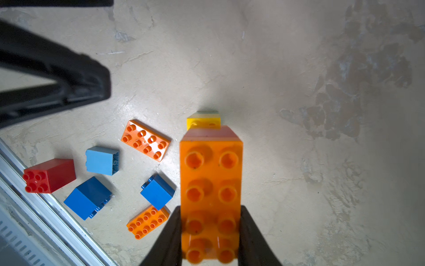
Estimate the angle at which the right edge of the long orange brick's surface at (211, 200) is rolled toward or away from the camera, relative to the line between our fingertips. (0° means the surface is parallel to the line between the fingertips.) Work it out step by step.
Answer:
Normal (right, down, forward): [0.06, 0.08, -0.99]
Line between the fingertips: [1.00, 0.01, 0.01]
Result: Away from the camera by 3 degrees
